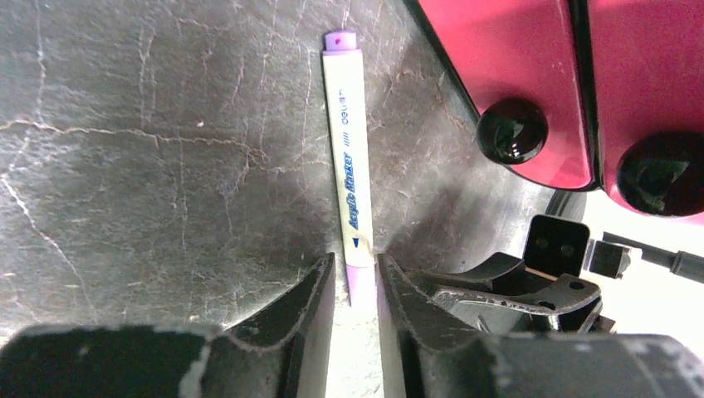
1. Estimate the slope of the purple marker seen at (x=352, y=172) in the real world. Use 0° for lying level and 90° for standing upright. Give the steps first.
Ends: upper (x=341, y=30); lower (x=362, y=306)
Axis, lower to upper (right, down, forward): [-0.07, -0.87, -0.49]
Up: [0.69, 0.31, -0.65]
Result: 0°
